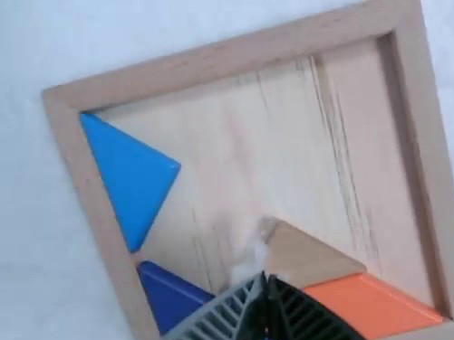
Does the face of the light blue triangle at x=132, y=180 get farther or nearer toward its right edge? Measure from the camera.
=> Nearer.
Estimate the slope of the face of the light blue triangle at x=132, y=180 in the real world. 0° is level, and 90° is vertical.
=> 1 deg.
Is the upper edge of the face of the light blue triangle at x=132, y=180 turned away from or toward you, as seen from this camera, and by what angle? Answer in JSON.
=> {"direction": "toward", "degrees": 10}
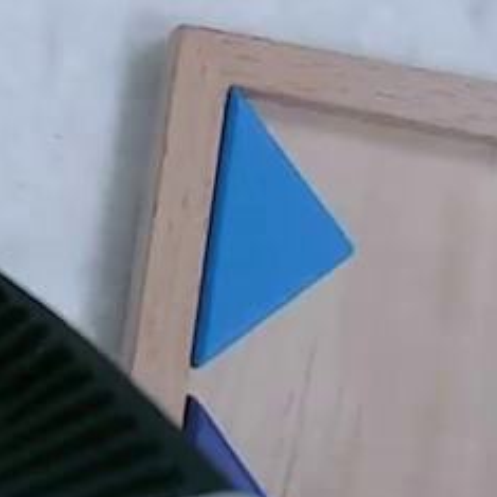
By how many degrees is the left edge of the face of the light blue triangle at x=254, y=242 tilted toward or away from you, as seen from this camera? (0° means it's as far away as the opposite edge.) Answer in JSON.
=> {"direction": "toward", "degrees": 24}
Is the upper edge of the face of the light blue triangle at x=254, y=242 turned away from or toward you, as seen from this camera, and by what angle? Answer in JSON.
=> {"direction": "toward", "degrees": 5}
